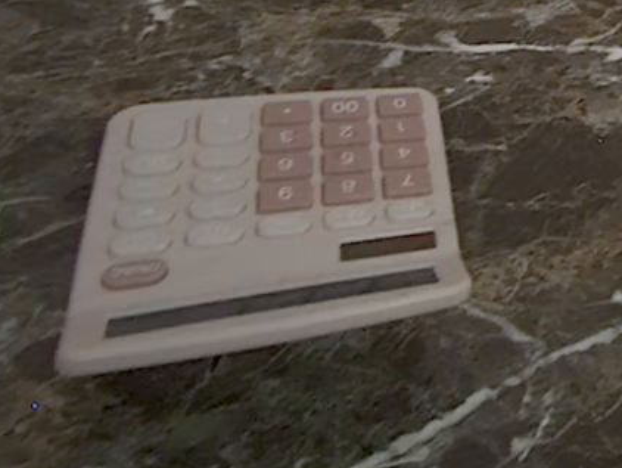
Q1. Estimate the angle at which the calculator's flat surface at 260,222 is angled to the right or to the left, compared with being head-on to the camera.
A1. To the right by 3°

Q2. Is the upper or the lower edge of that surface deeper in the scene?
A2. The upper edge

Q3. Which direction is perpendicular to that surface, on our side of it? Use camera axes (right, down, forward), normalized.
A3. (0.05, -0.74, -0.67)

